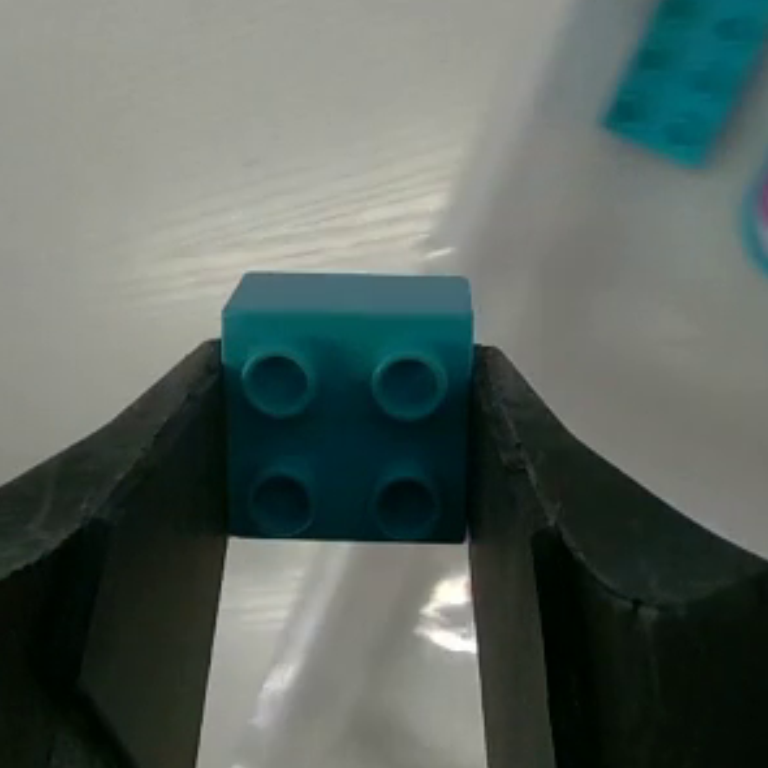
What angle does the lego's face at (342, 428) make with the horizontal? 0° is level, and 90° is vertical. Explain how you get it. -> Normal (right, down, forward): [-0.03, 0.34, -0.94]
Up: [-0.39, 0.17, -0.91]
Result: 23°
